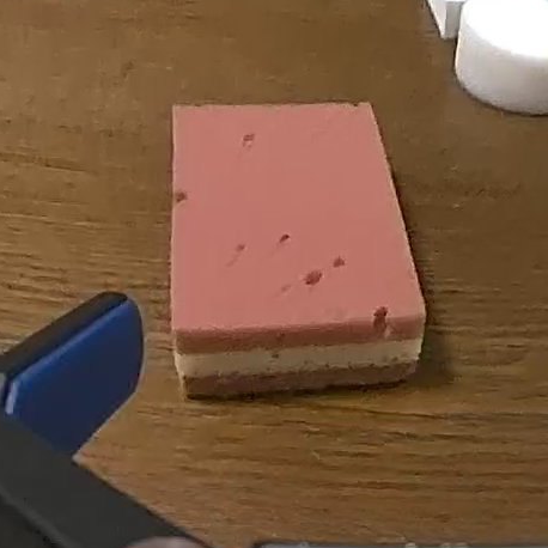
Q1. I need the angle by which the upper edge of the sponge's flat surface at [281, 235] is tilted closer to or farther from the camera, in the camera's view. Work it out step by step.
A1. Normal (right, down, forward): [0.00, -0.68, -0.74]
Result: 45° farther from the camera

